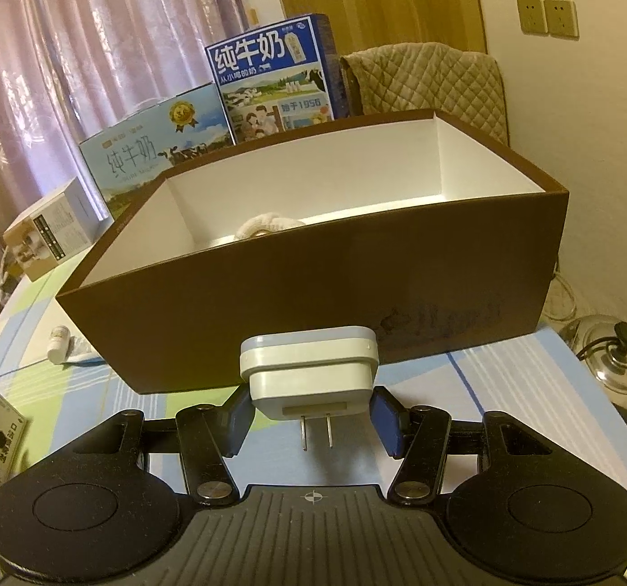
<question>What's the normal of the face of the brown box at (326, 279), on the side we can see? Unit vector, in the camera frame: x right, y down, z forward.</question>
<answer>(0.02, 0.65, -0.76)</answer>
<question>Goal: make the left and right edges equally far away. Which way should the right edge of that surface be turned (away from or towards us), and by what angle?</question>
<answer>turn it 4 degrees towards us</answer>
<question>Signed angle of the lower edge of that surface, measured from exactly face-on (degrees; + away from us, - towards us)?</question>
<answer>38</answer>
